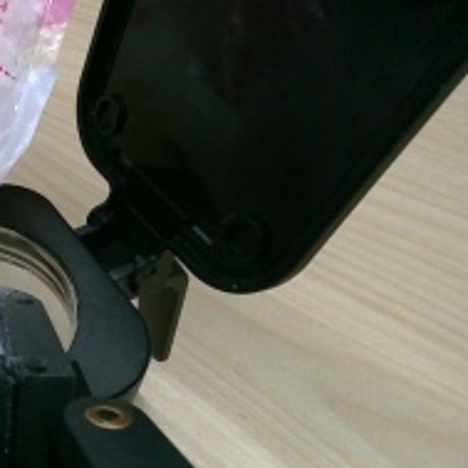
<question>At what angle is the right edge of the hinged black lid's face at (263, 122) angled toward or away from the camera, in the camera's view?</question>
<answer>41 deg toward.</answer>
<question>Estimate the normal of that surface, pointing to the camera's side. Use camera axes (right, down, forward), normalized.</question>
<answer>[-0.69, 0.13, -0.71]</answer>
